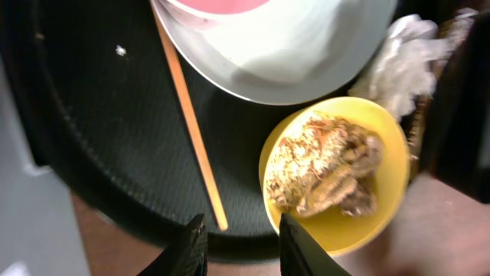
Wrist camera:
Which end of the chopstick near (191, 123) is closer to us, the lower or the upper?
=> the upper end
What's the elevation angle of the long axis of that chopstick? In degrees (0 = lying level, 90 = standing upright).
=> 1°
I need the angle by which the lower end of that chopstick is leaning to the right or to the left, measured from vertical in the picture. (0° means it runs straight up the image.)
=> to the right by 17°
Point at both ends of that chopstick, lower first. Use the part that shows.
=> (225, 230) and (155, 4)
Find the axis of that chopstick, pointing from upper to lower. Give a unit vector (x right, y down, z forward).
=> [0.24, 0.94, 0.24]
